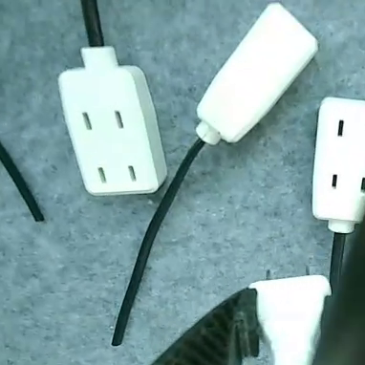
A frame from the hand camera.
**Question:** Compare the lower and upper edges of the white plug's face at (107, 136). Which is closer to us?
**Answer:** Upper.

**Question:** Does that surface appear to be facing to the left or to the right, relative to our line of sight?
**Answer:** Left.

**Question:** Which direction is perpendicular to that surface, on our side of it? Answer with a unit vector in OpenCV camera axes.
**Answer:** (-0.21, 0.31, -0.93)

